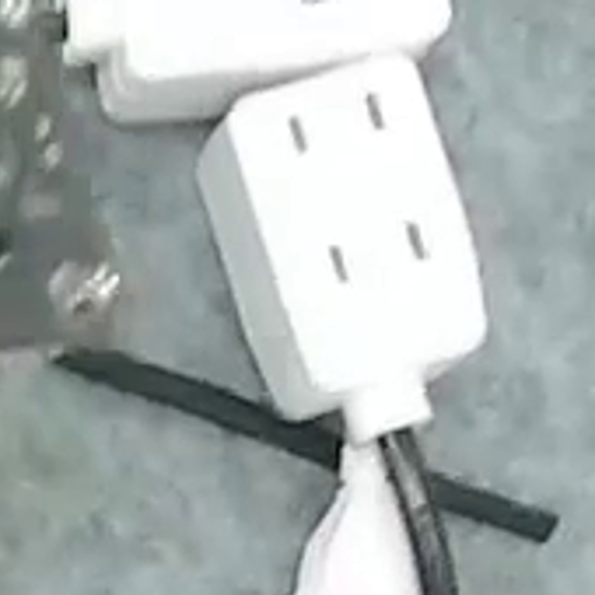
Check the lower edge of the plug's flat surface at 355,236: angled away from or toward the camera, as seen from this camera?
toward
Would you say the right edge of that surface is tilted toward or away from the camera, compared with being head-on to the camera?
away
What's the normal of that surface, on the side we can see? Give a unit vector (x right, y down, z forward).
(0.33, -0.32, -0.89)
